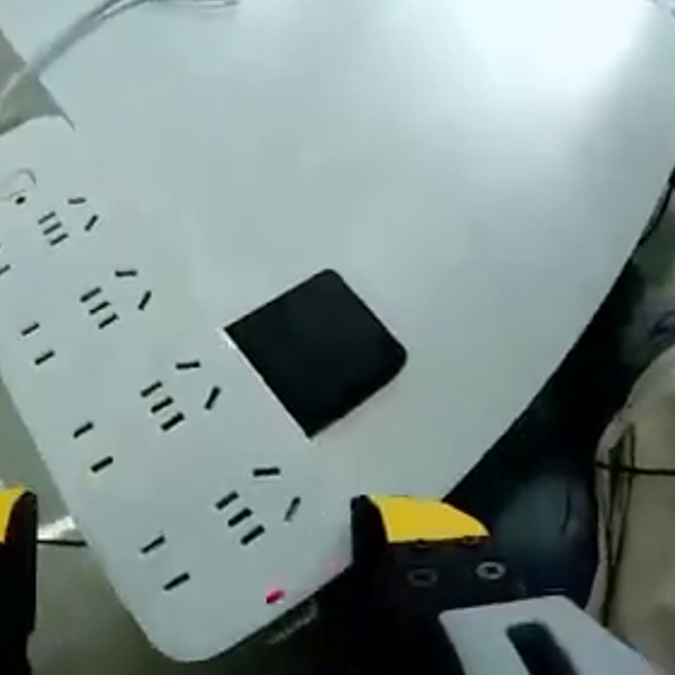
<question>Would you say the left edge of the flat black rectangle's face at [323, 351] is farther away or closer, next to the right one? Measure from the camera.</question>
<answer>closer</answer>
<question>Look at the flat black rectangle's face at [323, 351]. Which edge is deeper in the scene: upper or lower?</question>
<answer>the upper edge</answer>
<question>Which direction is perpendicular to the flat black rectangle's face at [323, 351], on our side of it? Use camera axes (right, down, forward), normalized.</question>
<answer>(0.26, -0.47, -0.84)</answer>
